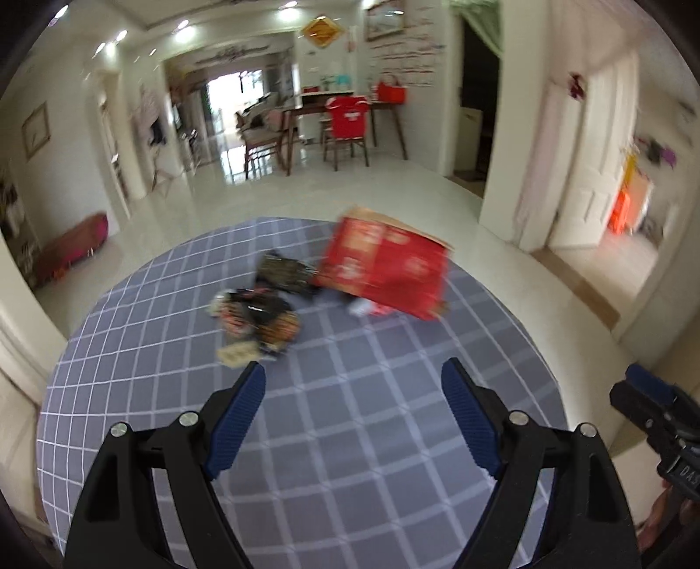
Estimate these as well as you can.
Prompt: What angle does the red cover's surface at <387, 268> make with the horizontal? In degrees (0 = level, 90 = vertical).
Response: 37 deg.

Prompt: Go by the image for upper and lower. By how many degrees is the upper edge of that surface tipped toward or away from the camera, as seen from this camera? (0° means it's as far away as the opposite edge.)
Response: 16 deg away.

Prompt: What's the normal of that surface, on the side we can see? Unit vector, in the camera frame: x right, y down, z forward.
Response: [-0.21, -0.22, -0.95]

